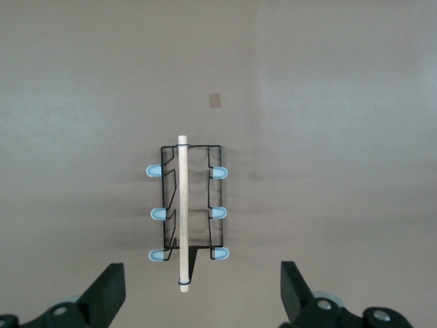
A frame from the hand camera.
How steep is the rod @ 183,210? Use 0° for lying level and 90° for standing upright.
0 degrees

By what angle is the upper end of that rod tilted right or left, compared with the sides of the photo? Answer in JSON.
{"direction": "none", "degrees": 0}

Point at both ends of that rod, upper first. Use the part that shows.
183,135 and 184,292

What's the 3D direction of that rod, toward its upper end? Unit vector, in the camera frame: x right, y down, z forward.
[0.00, -1.00, -0.05]

